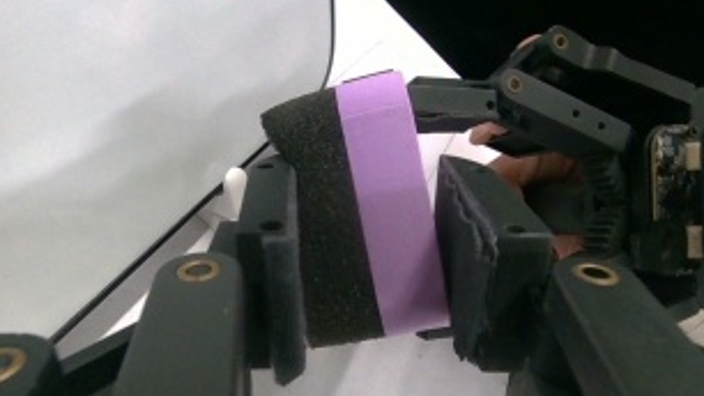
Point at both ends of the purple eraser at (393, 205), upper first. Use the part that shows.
(364, 78) and (420, 330)
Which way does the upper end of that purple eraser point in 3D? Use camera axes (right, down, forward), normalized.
[-0.22, -0.97, 0.08]
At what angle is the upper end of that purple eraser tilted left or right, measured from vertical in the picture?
12° left
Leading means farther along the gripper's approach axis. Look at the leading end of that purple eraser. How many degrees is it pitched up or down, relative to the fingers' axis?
73° up
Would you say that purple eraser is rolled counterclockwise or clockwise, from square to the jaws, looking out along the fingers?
counterclockwise
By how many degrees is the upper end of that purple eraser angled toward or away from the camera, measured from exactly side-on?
3° away from the camera
